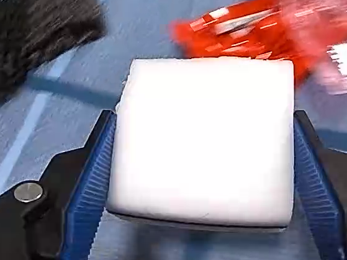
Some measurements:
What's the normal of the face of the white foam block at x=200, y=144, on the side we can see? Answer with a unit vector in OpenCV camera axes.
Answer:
[-0.13, -0.36, -0.92]
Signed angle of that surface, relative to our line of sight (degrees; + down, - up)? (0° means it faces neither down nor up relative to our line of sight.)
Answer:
-19
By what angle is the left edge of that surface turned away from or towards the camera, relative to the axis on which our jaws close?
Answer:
4 deg away
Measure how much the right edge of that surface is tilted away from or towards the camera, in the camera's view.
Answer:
4 deg towards
